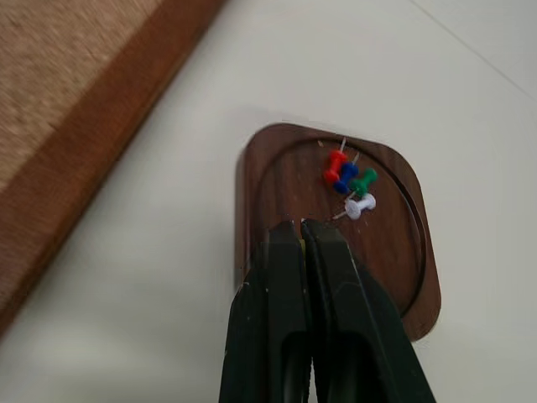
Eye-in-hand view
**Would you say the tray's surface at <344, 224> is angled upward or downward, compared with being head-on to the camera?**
Upward.

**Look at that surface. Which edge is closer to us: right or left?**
The left edge.

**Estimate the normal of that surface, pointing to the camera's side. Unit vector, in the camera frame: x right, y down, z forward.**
x=0.40, y=-0.31, z=-0.86

